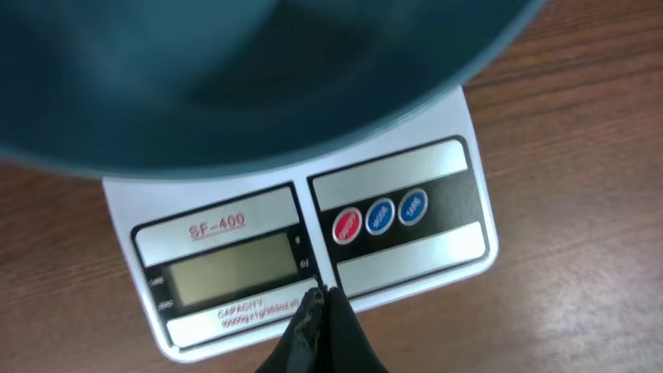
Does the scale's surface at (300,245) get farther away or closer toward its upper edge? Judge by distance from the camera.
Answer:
Closer
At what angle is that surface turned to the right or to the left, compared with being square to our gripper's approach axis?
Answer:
Right by 5 deg
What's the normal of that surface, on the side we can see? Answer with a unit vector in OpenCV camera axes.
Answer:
(0.07, 0.08, -0.99)
